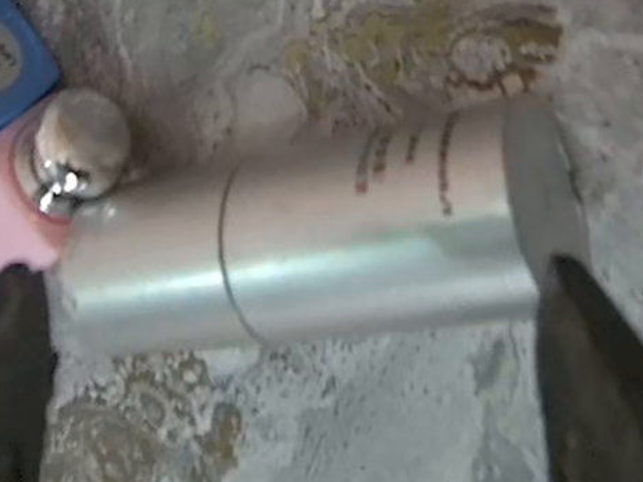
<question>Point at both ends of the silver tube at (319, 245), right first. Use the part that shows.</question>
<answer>(580, 208) and (52, 281)</answer>
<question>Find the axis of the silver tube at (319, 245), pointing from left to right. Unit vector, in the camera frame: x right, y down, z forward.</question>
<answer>[0.84, -0.10, -0.53]</answer>
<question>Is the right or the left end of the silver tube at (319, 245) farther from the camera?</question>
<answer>Left.</answer>
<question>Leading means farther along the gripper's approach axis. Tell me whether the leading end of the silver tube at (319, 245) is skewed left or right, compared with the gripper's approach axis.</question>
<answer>Left.</answer>
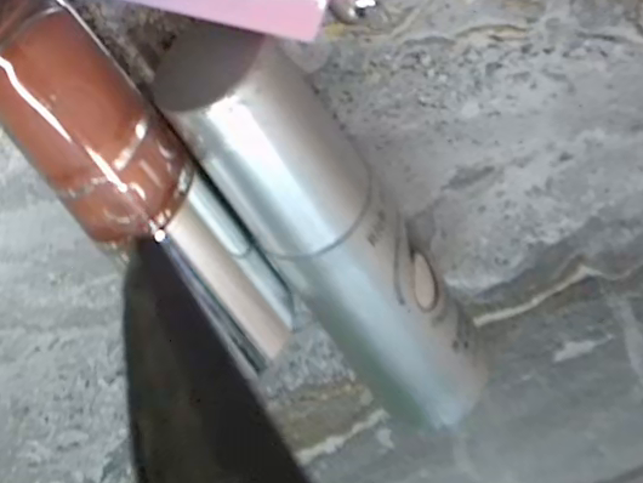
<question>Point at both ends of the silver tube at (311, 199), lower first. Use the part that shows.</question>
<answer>(462, 418) and (192, 28)</answer>
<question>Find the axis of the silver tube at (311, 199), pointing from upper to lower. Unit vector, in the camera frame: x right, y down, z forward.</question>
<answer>[0.44, 0.60, 0.66]</answer>
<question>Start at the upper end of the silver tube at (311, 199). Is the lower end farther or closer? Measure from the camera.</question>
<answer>Farther.</answer>
